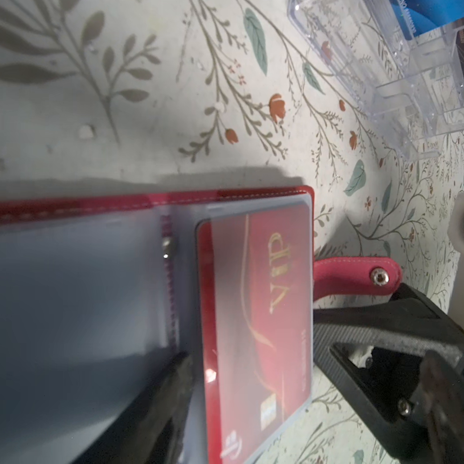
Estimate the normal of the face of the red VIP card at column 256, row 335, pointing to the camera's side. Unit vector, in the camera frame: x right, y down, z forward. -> [0.63, 0.10, -0.77]
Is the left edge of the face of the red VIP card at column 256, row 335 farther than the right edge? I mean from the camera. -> no
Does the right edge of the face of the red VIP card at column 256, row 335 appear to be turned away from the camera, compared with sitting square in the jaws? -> yes
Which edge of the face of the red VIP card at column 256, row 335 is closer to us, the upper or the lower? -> upper
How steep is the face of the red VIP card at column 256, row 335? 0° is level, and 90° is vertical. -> 3°
